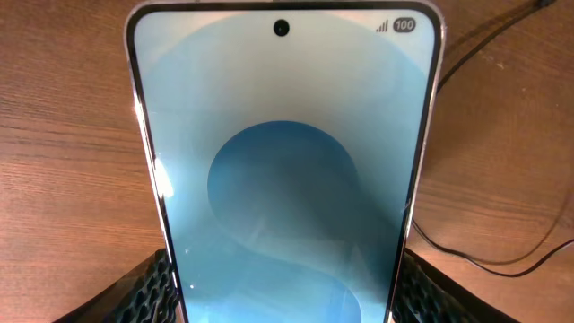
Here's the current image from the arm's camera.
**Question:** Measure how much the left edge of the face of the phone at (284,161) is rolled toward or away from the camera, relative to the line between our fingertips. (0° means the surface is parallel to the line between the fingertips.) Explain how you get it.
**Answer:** Normal (right, down, forward): (-0.02, 0.36, -0.93)
Line between the fingertips: (1.00, 0.01, 0.00)
Result: 1 degree away from the camera

